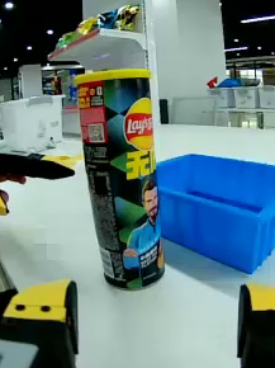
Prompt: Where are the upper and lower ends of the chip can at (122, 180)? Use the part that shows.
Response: (113, 70) and (136, 289)

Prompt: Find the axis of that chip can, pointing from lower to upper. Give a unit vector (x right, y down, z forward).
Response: (-0.09, -0.95, -0.31)

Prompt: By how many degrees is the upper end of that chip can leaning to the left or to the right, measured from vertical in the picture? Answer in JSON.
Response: {"direction": "left", "degrees": 6}

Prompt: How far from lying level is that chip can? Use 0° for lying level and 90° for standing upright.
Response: 89 degrees

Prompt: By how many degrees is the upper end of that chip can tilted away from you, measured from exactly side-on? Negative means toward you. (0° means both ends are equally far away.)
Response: -20

